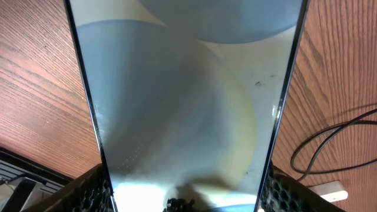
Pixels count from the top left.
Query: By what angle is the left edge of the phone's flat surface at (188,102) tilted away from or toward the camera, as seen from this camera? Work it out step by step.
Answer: Normal (right, down, forward): [-0.05, 0.40, -0.92]
Result: 3 deg away
